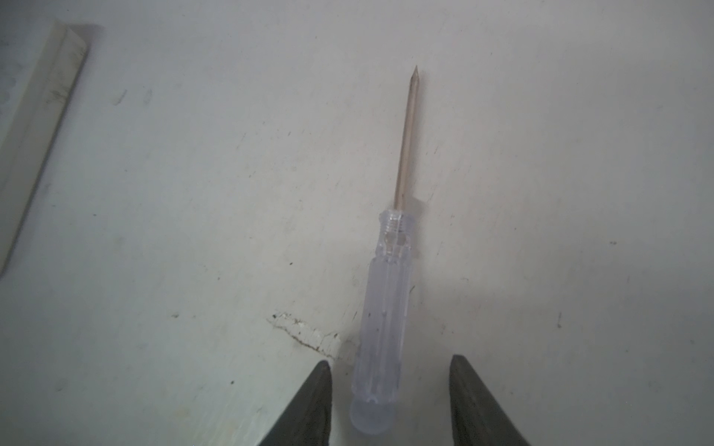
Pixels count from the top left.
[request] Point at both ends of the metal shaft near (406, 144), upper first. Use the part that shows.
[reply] (416, 67) and (398, 210)
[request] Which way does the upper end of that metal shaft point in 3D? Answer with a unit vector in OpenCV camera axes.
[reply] (0.16, -0.94, 0.29)
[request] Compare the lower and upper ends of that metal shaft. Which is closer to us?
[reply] the lower end
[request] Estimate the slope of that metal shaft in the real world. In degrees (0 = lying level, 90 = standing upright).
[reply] 0°
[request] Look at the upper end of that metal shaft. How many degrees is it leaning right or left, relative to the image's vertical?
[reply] right by 7°
